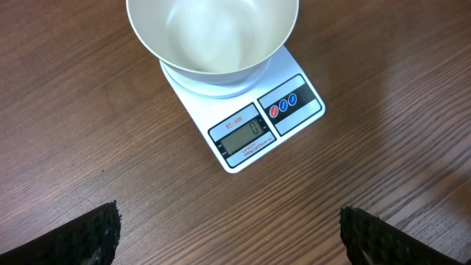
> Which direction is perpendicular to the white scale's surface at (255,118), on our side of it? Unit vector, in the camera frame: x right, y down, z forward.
x=0.09, y=-0.10, z=-0.99
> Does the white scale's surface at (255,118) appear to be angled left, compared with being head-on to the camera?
no
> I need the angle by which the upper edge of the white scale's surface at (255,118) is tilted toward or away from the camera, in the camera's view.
9 deg away
